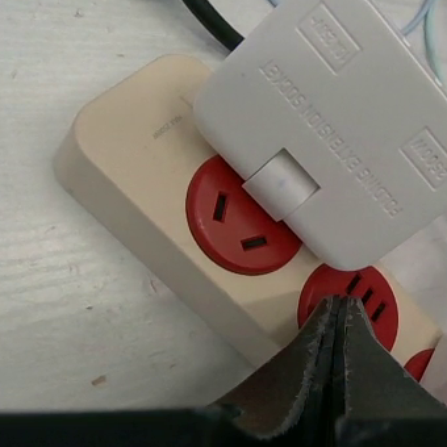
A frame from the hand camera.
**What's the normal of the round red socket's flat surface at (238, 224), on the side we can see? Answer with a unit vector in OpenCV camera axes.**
[0.34, -0.22, -0.91]

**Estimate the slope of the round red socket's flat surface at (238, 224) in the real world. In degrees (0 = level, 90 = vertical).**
1°

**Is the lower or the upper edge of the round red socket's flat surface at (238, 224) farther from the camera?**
upper

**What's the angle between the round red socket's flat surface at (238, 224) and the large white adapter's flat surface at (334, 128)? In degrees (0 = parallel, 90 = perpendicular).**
54°

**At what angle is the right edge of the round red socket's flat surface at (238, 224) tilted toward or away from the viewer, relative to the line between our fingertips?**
35° away

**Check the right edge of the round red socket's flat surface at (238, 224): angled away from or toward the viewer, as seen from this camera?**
away

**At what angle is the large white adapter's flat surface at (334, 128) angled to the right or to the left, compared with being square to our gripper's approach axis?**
7° left

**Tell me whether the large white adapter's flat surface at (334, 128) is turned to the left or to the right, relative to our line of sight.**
left

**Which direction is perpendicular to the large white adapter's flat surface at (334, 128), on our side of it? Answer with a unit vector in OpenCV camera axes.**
[-0.35, 0.36, -0.86]

